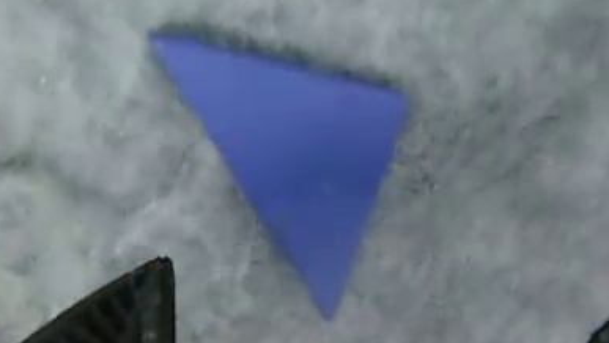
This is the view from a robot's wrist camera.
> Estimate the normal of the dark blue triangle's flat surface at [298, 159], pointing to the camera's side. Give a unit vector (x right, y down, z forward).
x=0.21, y=0.31, z=-0.93
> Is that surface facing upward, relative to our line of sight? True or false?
false
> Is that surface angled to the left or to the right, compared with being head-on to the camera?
right
